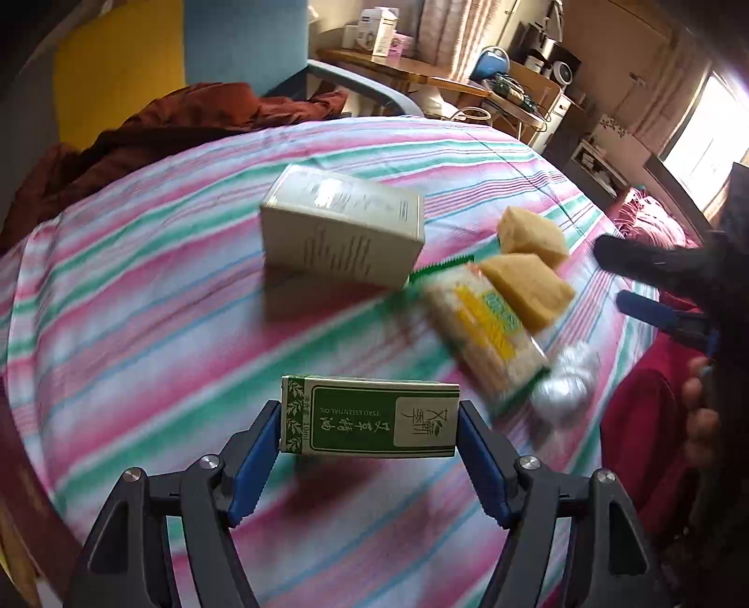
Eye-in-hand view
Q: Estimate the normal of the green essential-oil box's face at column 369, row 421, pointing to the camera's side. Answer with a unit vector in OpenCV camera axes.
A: [0.12, -0.26, -0.96]
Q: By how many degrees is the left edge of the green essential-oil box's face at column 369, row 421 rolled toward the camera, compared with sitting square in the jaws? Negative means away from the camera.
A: 5
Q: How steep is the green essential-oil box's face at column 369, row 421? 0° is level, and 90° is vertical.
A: 20 deg
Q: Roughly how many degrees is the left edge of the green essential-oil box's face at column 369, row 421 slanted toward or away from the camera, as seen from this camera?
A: Toward by 6 deg
